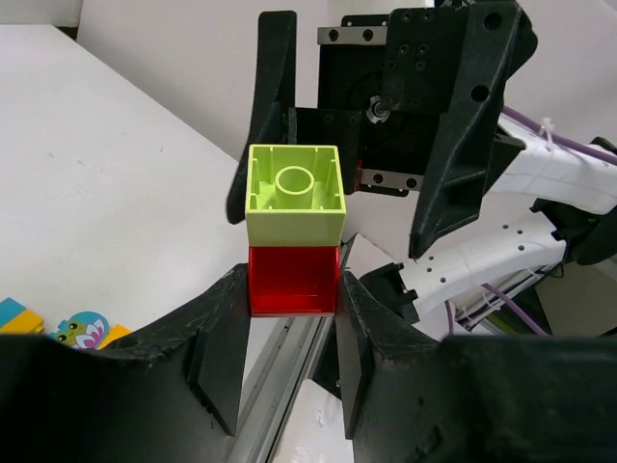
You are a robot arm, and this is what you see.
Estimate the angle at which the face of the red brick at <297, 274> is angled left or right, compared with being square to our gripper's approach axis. 4 deg right
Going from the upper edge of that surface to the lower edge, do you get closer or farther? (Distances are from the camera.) farther
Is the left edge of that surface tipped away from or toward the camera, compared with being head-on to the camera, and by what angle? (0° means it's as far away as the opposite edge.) 2 deg toward
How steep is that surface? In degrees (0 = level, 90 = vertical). 79 deg
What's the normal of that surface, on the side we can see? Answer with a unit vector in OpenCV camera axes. (0.05, 0.47, -0.88)
